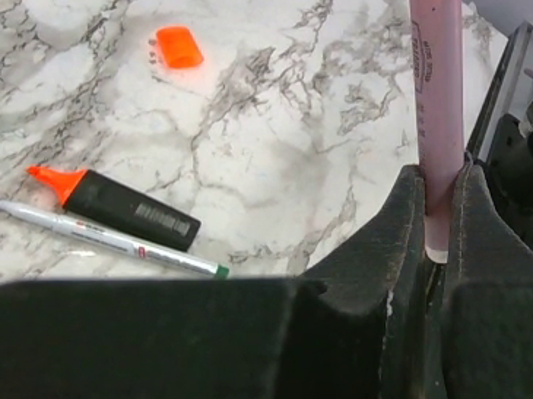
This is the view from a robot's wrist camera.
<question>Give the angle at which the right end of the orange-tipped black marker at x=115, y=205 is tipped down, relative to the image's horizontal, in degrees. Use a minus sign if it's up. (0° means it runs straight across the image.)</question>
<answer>24</answer>
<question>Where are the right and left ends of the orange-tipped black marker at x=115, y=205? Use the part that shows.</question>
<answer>x=192, y=239 and x=29, y=167</answer>
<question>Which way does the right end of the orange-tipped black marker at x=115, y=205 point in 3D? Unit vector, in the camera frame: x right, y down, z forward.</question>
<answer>x=0.88, y=0.46, z=0.14</answer>
